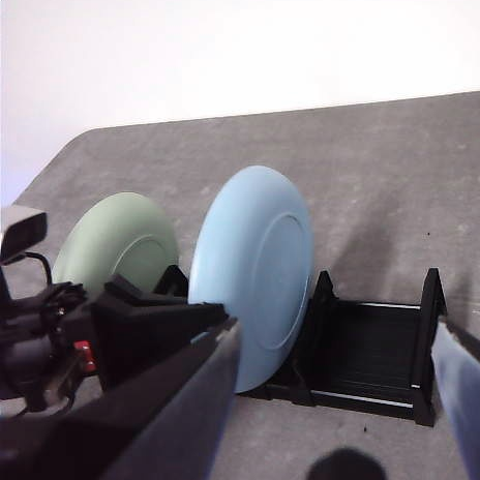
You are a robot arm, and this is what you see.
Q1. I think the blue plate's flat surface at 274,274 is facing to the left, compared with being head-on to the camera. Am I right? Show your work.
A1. Normal (right, down, forward): x=0.84, y=0.09, z=-0.53
Result: No

